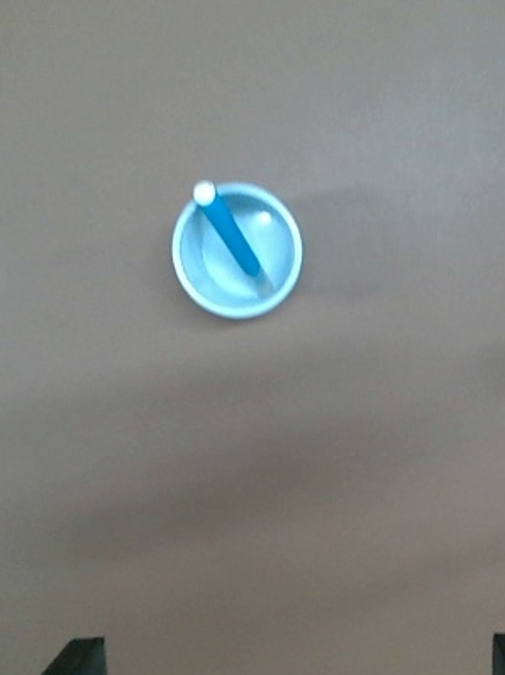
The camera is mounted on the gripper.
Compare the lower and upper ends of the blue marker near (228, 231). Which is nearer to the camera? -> the upper end
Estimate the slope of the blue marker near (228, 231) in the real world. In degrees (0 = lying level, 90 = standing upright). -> 59°
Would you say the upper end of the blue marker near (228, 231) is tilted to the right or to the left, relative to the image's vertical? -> to the left
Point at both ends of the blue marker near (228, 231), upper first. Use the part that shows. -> (198, 182) and (257, 277)
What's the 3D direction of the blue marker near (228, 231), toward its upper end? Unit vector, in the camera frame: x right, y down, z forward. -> (-0.30, -0.38, -0.88)
